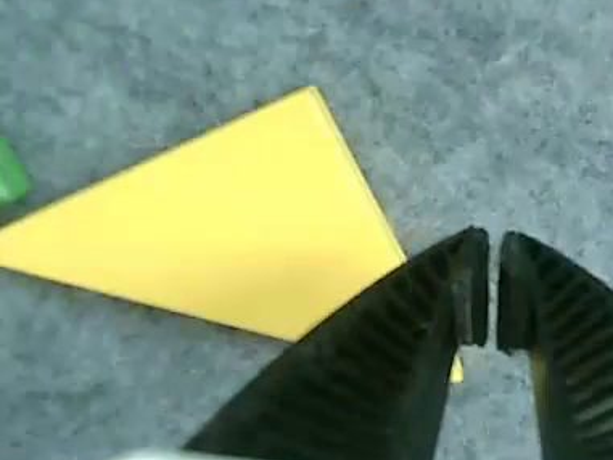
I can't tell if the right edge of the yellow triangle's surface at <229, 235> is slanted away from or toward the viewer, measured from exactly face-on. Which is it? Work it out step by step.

Normal (right, down, forward): (-0.10, 0.34, -0.93)
Result: Toward

